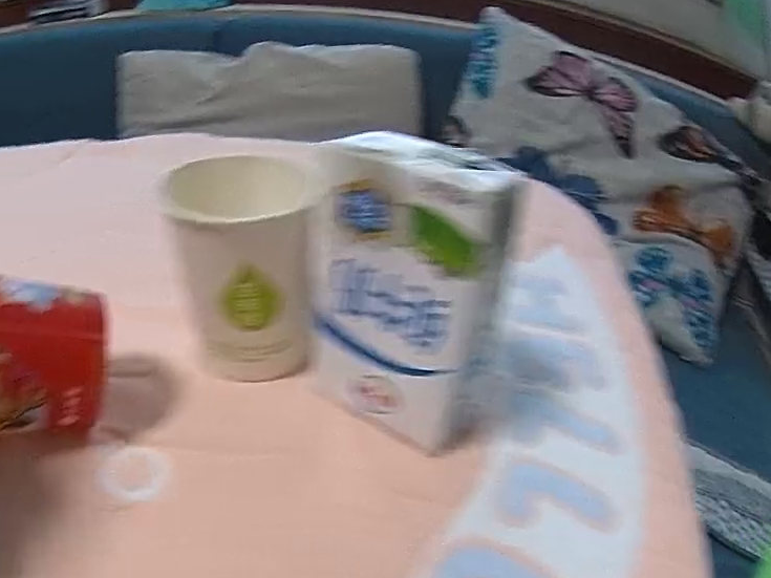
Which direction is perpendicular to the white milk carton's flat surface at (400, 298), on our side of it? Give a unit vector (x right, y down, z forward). x=-0.51, y=0.30, z=-0.80
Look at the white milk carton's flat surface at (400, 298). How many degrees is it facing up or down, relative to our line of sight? 21° down.
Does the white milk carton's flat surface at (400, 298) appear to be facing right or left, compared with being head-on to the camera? Left.
